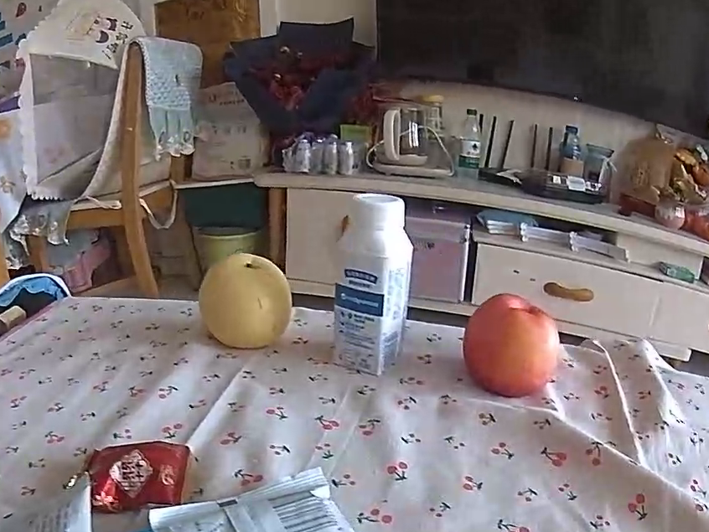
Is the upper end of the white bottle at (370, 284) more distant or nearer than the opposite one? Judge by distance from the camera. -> nearer
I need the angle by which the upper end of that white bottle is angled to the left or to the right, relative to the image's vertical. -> 6 deg to the right
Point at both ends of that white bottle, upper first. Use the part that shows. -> (379, 194) and (360, 374)
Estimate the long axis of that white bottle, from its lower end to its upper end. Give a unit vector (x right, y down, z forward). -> (0.09, -0.96, -0.25)
